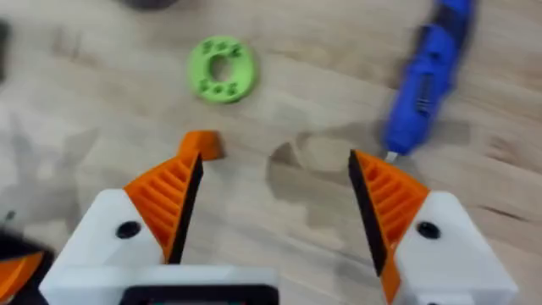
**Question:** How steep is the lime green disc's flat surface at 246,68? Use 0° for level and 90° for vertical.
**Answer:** 1 deg.

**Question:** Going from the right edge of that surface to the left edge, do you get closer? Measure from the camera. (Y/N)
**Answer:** N

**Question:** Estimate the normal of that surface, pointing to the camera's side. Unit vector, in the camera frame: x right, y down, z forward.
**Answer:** [-0.16, 0.02, -0.99]

